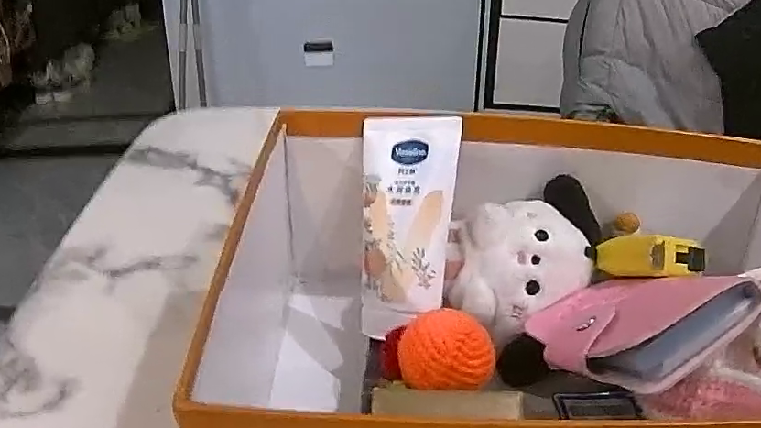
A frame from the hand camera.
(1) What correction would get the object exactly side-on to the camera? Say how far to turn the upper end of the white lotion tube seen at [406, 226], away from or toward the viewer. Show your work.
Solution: Ends: upper [413, 111]; lower [398, 341]
Axis, lower to upper (right, down, forward): x=0.07, y=-0.99, z=0.13
Result: turn it 7 degrees toward the viewer
